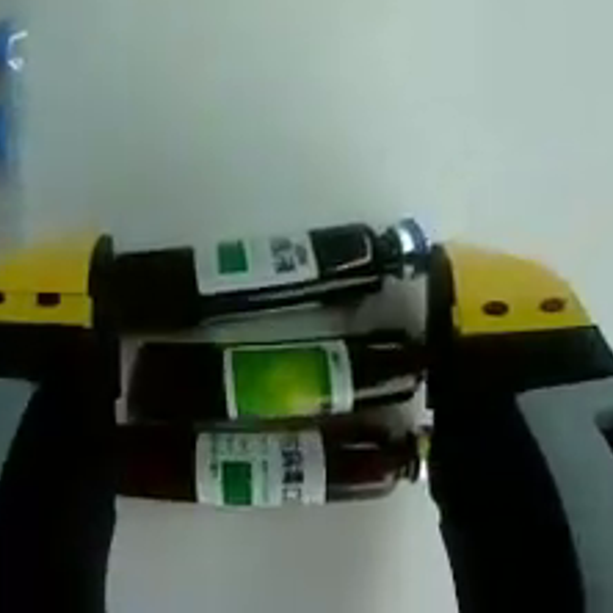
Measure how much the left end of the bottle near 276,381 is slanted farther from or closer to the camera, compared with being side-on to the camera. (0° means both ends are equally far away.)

closer to the camera by 5 degrees

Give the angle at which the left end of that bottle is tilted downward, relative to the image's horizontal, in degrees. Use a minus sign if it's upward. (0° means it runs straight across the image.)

3

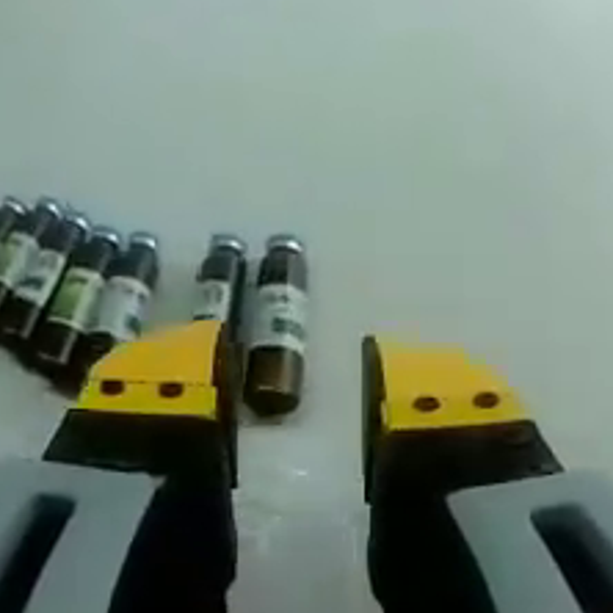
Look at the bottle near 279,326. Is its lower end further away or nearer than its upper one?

nearer

